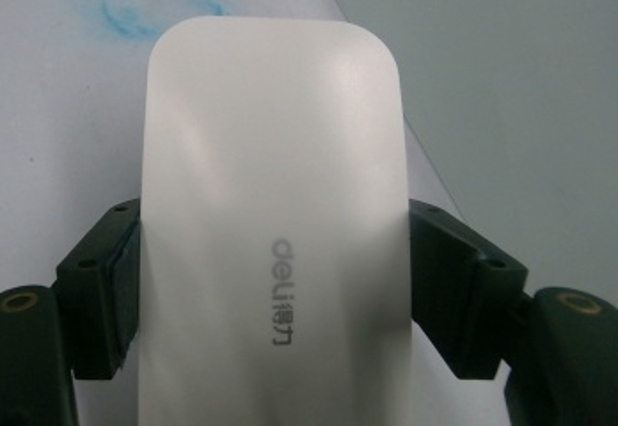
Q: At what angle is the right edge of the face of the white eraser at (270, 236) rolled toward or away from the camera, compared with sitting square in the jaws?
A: 2° away
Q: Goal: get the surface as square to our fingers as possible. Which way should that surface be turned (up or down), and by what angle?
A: turn it 20° down
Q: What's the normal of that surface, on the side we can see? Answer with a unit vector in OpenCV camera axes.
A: x=0.22, y=-0.03, z=-0.98
